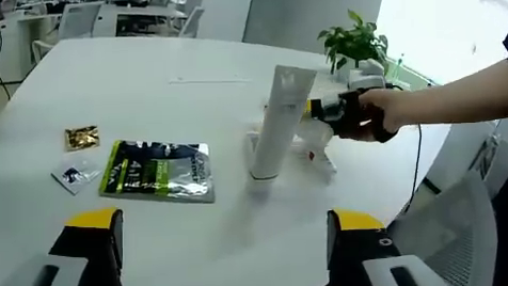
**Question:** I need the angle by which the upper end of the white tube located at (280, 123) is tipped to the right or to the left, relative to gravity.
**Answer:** to the left by 2 deg

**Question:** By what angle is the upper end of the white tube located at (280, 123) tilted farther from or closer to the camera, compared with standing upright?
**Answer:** farther from the camera by 1 deg

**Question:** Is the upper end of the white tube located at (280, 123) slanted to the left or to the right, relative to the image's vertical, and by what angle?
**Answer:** to the right by 17 deg

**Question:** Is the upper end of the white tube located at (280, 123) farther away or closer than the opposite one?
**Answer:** closer

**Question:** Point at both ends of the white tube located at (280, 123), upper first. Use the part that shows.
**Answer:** (296, 65) and (262, 181)

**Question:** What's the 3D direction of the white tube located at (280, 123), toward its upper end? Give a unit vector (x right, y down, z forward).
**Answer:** (0.21, -0.81, -0.55)

